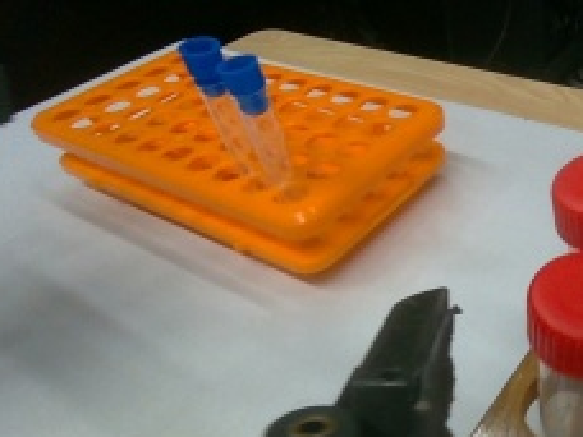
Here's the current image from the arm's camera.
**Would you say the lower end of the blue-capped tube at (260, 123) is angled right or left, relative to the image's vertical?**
right

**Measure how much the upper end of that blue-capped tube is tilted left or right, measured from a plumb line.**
2 deg right

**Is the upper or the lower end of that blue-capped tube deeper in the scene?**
lower

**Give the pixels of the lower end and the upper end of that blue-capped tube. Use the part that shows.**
(283, 185) and (236, 57)

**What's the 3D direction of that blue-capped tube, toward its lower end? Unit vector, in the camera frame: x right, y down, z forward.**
[0.25, 0.75, 0.62]

